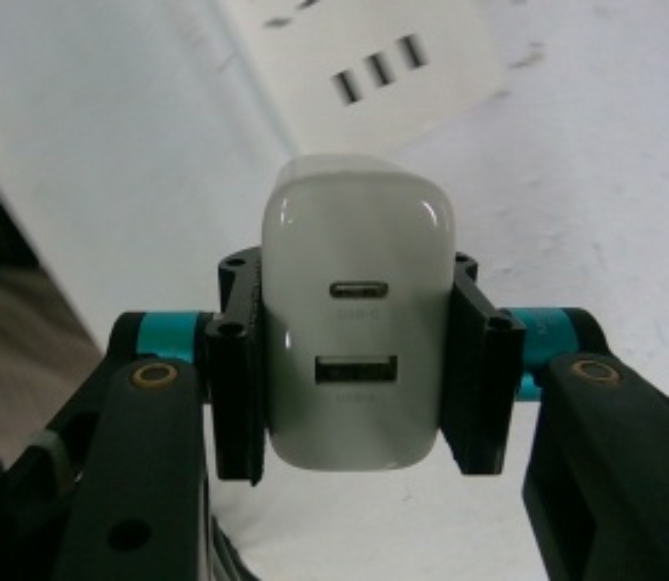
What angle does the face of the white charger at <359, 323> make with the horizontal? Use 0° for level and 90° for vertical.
1 degree.
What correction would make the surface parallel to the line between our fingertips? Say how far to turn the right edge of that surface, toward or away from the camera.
0 degrees.
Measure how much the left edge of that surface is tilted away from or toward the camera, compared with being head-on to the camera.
Toward the camera by 8 degrees.
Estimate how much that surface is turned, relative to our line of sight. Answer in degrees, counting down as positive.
18
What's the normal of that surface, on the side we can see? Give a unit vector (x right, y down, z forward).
x=0.09, y=0.25, z=-0.96
